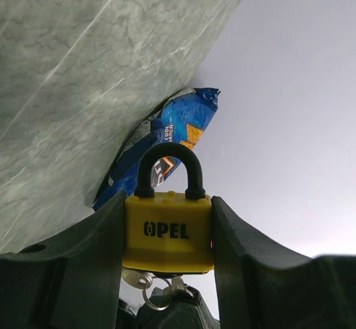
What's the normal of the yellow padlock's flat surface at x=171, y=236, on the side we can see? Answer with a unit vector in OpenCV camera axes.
(-0.03, 0.02, -1.00)

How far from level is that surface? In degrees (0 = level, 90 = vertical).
90 deg

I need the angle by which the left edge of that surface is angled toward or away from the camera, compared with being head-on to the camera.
Away by 3 deg

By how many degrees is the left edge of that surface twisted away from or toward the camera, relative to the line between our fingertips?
Away by 1 deg

